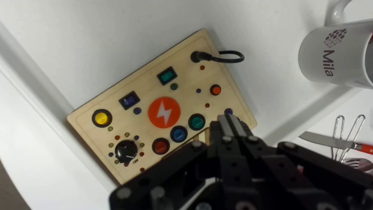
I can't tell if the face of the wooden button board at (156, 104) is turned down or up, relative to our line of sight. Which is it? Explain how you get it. Normal (right, down, forward): (0.16, 0.18, -0.97)
Result: down
